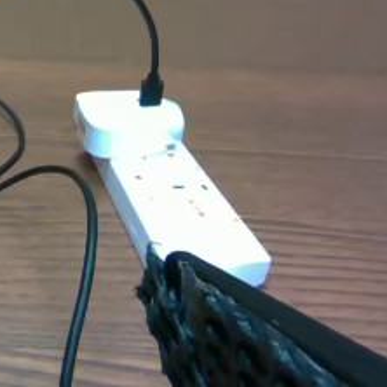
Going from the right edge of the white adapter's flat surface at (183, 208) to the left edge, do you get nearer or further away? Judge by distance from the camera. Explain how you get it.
Normal (right, down, forward): [0.20, -0.80, -0.56]
Result: nearer
